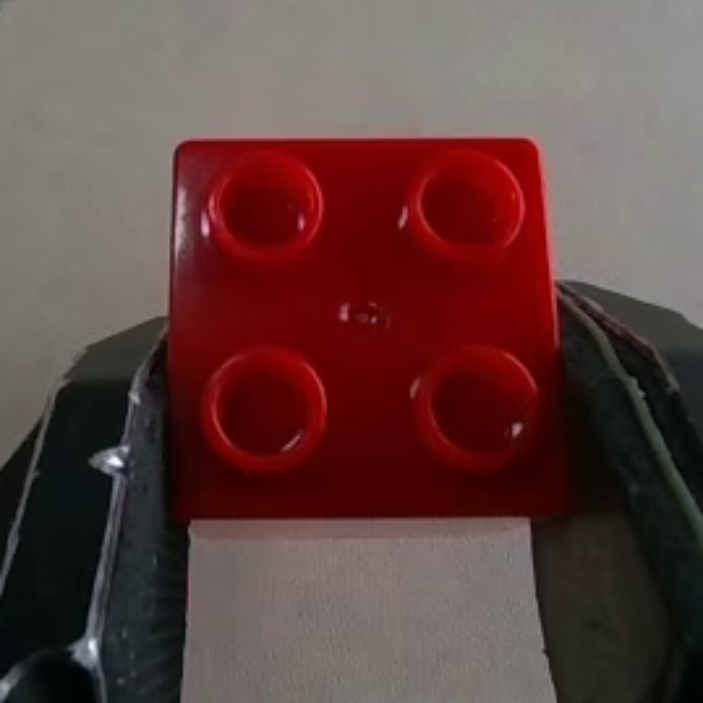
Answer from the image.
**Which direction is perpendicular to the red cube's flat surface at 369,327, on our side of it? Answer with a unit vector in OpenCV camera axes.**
(0.04, -0.14, -0.99)

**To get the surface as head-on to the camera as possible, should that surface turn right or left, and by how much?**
turn it left by 3°

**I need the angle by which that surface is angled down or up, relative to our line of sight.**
up by 9°

